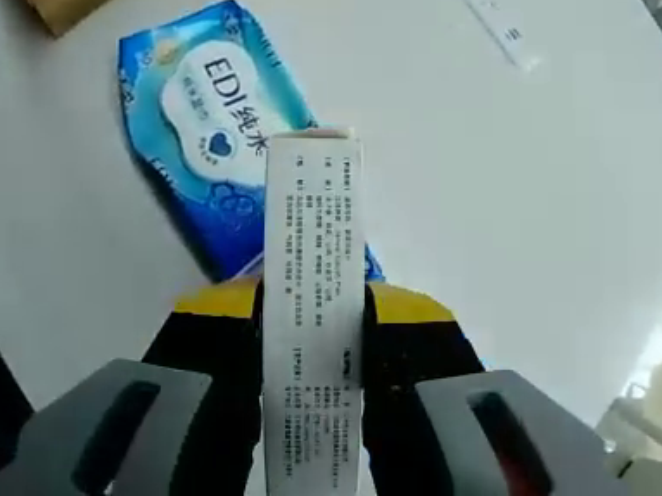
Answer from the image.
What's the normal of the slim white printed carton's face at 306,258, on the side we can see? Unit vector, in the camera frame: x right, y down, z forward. (0.09, -0.03, -1.00)
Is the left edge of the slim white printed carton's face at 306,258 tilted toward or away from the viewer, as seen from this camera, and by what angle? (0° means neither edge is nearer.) 1 degree toward
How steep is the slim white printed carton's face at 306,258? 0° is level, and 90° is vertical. 9 degrees
